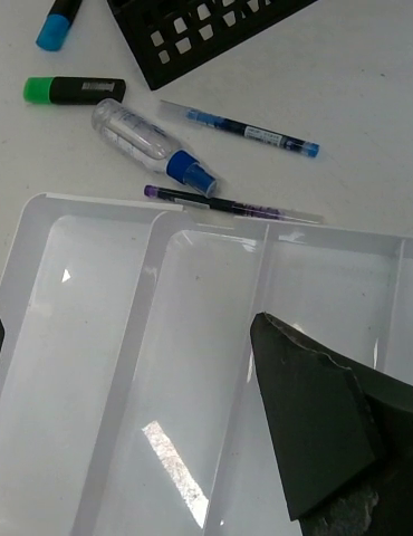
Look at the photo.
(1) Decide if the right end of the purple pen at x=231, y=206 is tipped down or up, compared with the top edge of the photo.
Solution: down
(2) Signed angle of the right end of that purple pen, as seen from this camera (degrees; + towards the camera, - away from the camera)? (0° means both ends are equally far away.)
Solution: 12
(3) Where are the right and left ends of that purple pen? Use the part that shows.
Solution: x=323, y=222 and x=144, y=191
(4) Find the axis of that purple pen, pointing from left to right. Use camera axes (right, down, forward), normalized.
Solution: (0.95, 0.22, -0.22)
